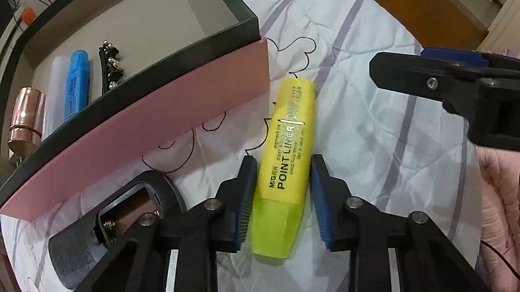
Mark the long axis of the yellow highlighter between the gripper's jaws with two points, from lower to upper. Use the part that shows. [269, 256] and [298, 78]
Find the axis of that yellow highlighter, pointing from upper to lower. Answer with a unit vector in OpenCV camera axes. [-0.20, 0.93, -0.30]
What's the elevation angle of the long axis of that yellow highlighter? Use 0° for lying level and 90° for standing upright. 1°
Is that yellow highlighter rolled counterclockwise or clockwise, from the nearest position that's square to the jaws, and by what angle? clockwise by 13°
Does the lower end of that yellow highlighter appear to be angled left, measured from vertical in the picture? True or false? true
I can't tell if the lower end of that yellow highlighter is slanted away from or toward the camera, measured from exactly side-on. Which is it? toward the camera
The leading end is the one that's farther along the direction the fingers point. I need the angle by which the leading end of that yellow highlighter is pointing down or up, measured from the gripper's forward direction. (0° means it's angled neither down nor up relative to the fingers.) up by 46°
